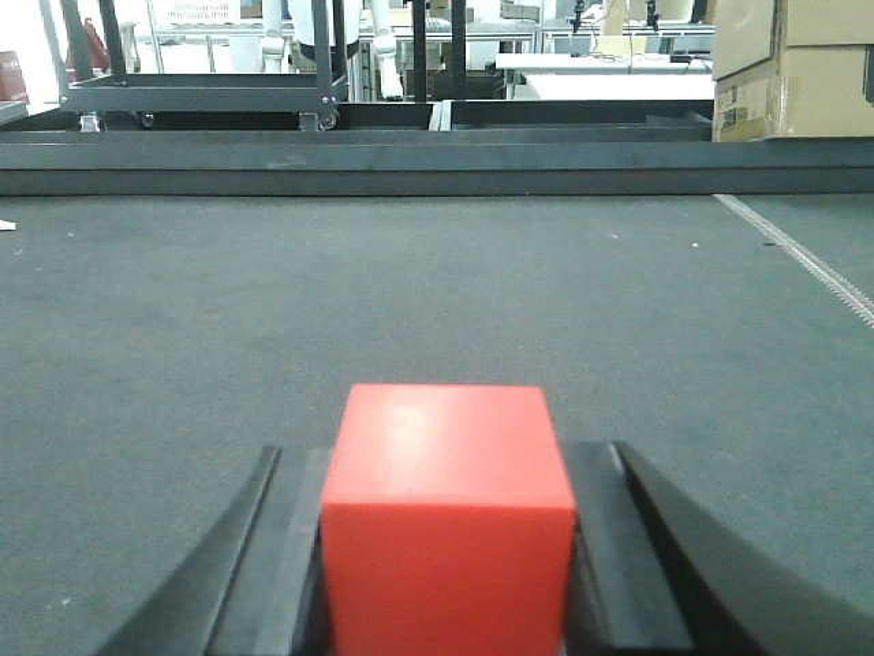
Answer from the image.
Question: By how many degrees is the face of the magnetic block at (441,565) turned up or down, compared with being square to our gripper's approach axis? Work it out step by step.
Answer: Normal (right, down, forward): x=0.01, y=0.39, z=-0.92
Fingers: x=-0.01, y=-0.39, z=0.92
Result: 0 deg

